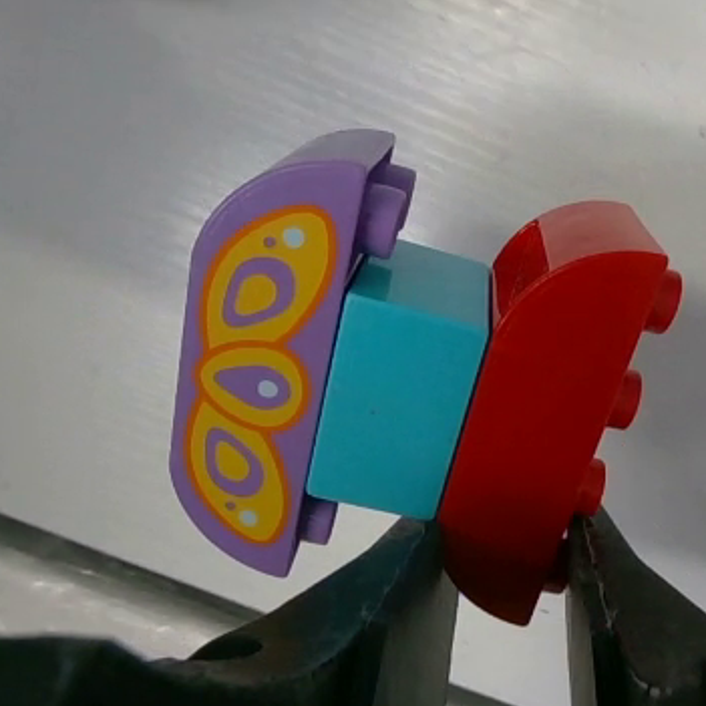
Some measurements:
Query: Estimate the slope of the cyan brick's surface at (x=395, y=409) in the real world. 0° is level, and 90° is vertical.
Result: 13°
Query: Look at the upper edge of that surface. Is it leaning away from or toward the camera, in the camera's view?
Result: Toward the camera
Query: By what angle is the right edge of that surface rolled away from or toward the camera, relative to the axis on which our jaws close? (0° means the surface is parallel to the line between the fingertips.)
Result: 5° away from the camera
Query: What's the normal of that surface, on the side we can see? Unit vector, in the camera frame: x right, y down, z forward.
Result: x=-0.14, y=0.37, z=-0.92
